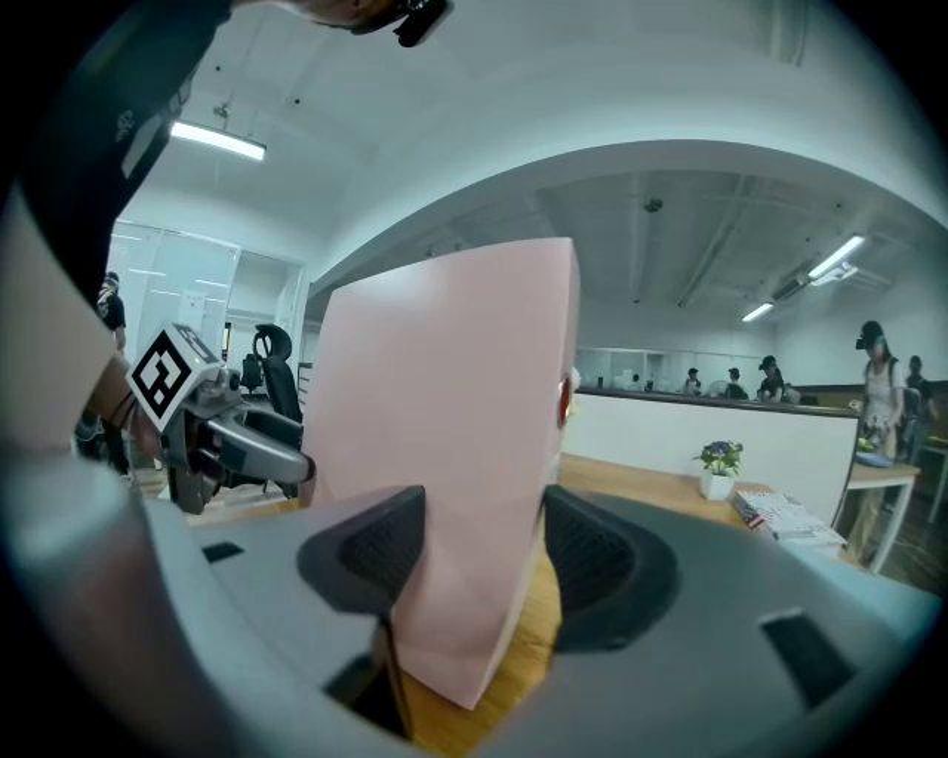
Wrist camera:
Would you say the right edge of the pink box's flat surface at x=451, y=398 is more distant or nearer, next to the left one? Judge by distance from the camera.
nearer
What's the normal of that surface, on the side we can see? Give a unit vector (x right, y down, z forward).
(-0.46, -0.18, -0.87)
